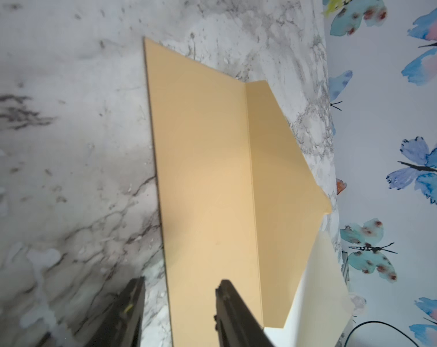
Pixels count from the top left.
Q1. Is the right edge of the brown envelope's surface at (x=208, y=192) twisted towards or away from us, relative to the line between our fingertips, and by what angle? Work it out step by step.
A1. Normal (right, down, forward): (0.81, -0.03, -0.59)
Line between the fingertips: (0.98, 0.00, 0.20)
Result: away from us by 42°

